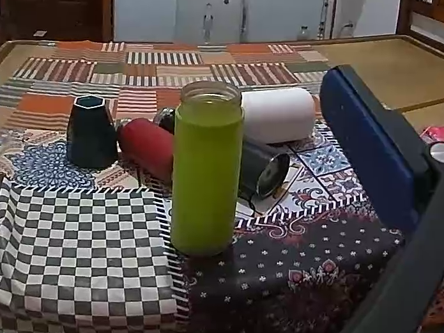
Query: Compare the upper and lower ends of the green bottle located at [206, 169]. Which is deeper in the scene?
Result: the lower end
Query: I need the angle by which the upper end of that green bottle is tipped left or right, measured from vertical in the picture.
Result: 5° right
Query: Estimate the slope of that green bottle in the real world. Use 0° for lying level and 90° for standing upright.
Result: 88°
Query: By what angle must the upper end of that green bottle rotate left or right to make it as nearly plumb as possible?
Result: 0°
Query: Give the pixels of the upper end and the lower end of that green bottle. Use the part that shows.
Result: [212, 81] and [197, 256]
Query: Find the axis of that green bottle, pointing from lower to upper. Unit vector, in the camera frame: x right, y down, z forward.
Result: [0.07, -0.86, -0.50]
